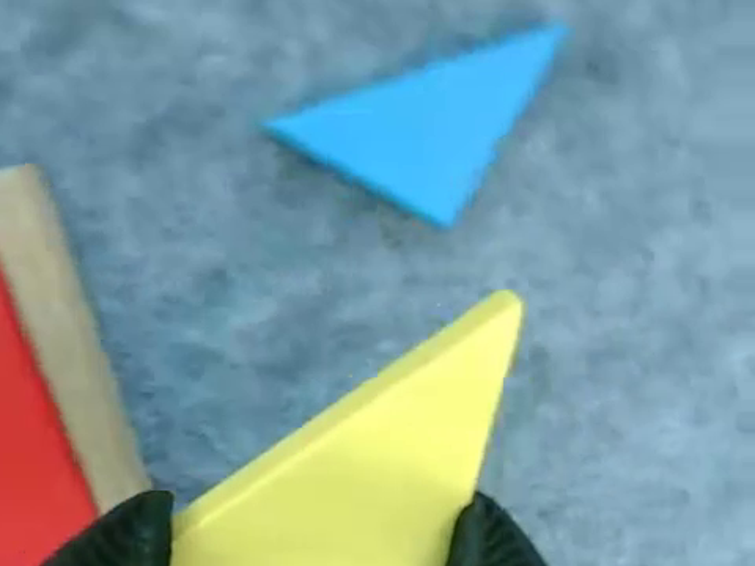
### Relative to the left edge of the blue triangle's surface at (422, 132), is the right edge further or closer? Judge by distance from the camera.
further

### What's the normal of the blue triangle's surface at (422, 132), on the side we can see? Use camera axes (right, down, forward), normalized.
[0.13, 0.24, -0.96]

